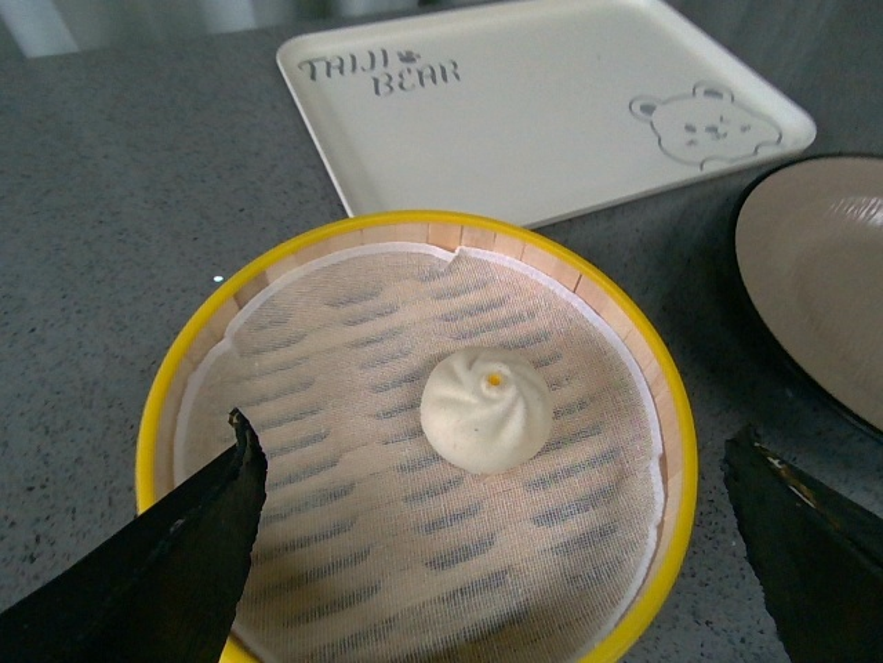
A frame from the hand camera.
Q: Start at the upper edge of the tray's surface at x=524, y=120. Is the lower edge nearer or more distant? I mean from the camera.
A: Nearer.
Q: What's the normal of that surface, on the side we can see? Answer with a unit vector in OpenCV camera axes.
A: x=0.06, y=-0.61, z=-0.79
